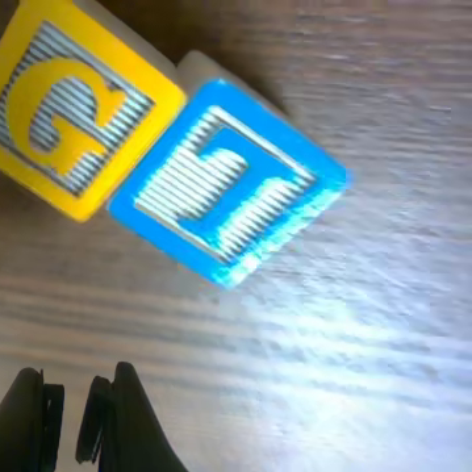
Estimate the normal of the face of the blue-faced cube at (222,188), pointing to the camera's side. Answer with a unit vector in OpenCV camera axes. (0.19, 0.51, -0.84)
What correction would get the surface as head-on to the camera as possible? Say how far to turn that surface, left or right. turn it left by 11°
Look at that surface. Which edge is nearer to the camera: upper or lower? the upper edge
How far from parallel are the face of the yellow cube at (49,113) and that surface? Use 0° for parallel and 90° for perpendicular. 1°
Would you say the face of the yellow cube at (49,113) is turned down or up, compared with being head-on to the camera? down
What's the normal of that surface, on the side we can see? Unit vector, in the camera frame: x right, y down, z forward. (0.18, 0.51, -0.84)
